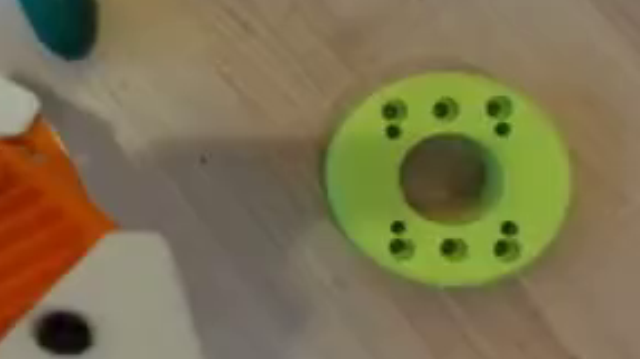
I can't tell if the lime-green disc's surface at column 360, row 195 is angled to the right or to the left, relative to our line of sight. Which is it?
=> right
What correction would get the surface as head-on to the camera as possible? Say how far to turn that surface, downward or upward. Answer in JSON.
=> {"turn": "up", "degrees": 3}
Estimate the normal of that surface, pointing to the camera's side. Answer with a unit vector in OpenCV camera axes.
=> (0.17, 0.04, -0.98)
